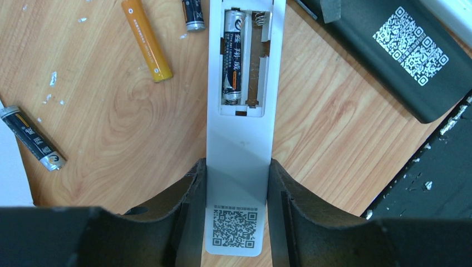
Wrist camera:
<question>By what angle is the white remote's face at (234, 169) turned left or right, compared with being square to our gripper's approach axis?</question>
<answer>left by 1°</answer>
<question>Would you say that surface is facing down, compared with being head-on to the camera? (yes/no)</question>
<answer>yes</answer>
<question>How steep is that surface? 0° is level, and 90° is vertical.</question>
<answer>3°</answer>
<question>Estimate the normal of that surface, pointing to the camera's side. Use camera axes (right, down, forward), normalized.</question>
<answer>x=-0.02, y=0.22, z=-0.98</answer>
